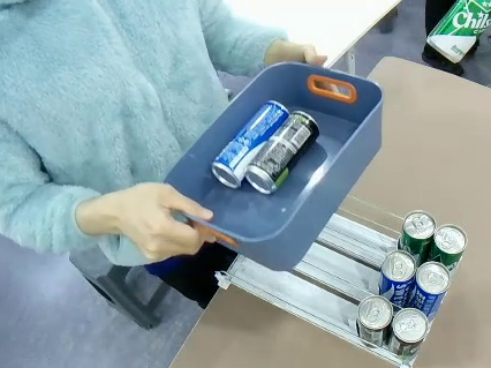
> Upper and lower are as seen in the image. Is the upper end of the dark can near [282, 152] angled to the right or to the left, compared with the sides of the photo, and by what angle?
39° right
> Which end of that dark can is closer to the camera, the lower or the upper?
lower
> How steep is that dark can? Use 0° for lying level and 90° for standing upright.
4°
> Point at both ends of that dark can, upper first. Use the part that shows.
[311, 117] and [253, 187]
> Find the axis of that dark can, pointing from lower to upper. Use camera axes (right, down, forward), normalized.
x=0.59, y=-0.75, z=0.31
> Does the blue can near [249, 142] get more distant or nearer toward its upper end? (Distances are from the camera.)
more distant
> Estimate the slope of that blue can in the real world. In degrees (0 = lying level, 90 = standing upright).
6°
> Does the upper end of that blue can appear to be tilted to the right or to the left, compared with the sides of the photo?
right
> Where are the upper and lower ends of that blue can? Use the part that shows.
[280, 103] and [219, 181]
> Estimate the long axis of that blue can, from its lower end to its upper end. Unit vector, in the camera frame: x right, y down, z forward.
x=0.57, y=-0.77, z=0.28
